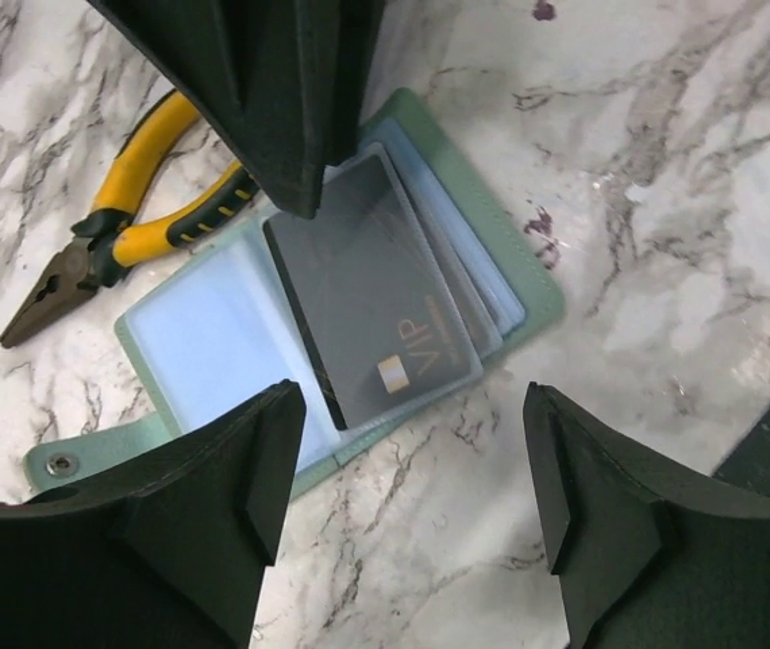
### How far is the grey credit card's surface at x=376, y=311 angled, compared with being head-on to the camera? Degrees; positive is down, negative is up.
-4

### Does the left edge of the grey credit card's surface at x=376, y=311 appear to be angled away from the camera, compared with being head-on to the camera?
Yes

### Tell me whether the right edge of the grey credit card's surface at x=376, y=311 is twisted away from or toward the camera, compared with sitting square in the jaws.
Toward

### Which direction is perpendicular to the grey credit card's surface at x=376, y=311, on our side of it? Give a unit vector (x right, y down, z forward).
x=-0.34, y=-0.04, z=-0.94

